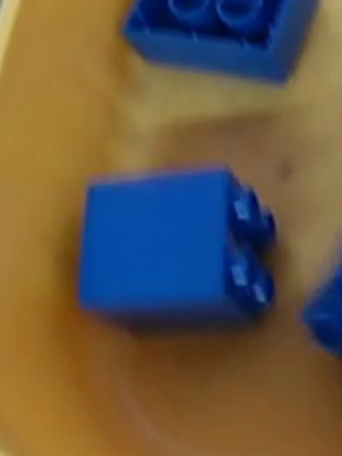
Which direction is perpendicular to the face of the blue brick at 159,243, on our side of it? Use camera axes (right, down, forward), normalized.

[-0.35, -0.29, -0.89]

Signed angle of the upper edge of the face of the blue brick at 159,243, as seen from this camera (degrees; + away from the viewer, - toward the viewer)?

17

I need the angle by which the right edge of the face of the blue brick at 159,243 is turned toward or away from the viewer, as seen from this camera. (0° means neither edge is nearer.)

22 degrees toward the viewer

